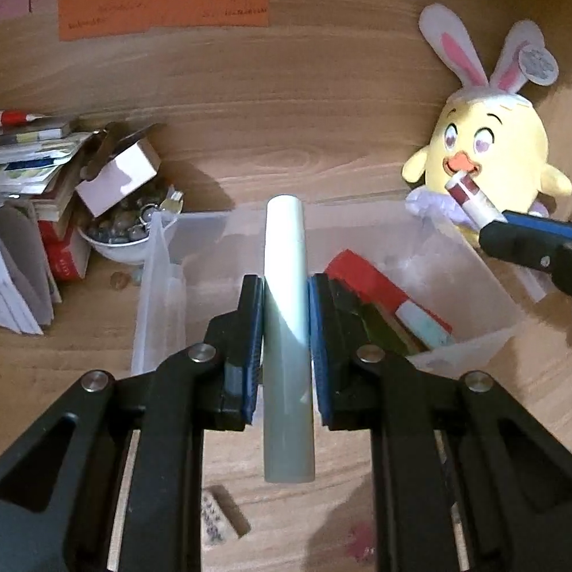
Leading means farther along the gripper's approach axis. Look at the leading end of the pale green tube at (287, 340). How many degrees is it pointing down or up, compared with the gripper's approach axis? 40 deg up.
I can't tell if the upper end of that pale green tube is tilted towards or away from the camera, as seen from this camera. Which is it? Away from the camera.
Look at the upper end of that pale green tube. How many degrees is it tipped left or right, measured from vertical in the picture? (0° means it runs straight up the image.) 0 deg.
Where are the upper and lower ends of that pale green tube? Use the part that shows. (286, 194) and (288, 484)
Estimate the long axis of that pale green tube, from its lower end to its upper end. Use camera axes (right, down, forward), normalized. [0.00, -0.94, 0.35]
